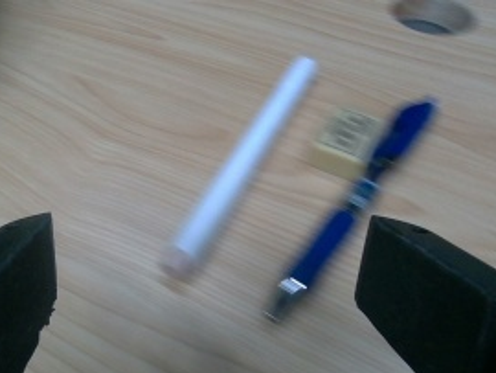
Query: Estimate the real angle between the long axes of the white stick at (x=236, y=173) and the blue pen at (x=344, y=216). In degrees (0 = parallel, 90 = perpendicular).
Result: 9 deg.
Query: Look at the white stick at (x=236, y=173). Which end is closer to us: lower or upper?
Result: The lower end.
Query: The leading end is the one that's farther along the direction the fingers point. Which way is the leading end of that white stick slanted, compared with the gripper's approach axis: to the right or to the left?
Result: To the right.
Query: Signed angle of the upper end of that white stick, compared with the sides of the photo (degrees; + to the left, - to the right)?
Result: -33
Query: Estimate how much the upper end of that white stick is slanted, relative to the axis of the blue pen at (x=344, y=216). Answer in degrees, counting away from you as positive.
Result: 5
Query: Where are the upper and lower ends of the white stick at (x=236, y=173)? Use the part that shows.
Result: (x=310, y=58) and (x=170, y=275)
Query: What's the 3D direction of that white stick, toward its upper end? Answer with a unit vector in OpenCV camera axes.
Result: [0.40, -0.68, 0.62]
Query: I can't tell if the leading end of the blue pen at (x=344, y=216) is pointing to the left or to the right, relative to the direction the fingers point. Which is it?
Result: To the right.
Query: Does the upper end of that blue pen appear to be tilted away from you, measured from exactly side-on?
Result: Yes.
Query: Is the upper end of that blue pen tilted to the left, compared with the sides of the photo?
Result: No.
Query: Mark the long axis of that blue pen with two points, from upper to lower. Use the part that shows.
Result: (x=427, y=98) and (x=271, y=319)
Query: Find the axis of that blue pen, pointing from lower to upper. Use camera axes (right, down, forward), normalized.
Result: [0.55, -0.63, 0.55]
